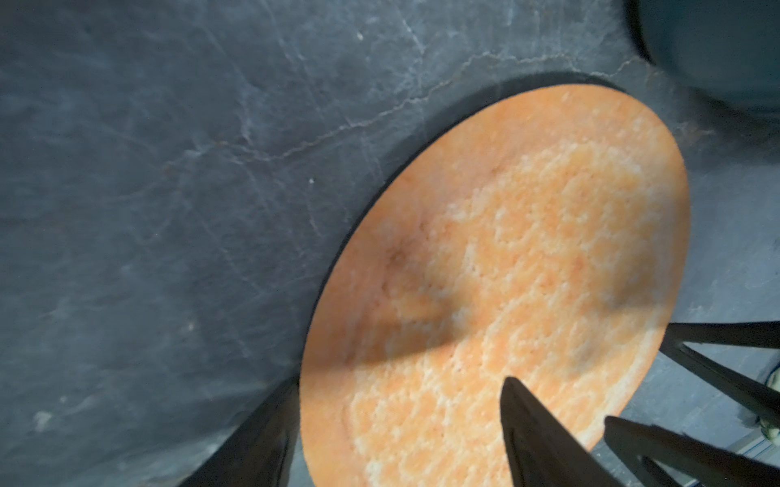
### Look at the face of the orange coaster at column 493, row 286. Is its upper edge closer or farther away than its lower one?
closer

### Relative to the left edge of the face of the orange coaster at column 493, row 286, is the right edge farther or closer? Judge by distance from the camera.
farther

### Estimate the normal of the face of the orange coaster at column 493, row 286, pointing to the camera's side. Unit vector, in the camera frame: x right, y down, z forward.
[0.33, 0.27, -0.91]

